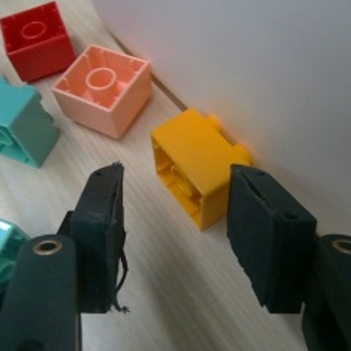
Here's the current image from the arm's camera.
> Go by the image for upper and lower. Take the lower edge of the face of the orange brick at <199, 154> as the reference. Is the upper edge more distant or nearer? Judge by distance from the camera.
More distant
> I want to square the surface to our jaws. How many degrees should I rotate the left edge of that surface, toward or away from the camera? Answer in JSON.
{"turn": "toward", "degrees": 5}
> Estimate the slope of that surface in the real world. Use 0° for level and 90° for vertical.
2 deg
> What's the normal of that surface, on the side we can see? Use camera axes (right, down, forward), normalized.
x=-0.01, y=-0.51, z=-0.86
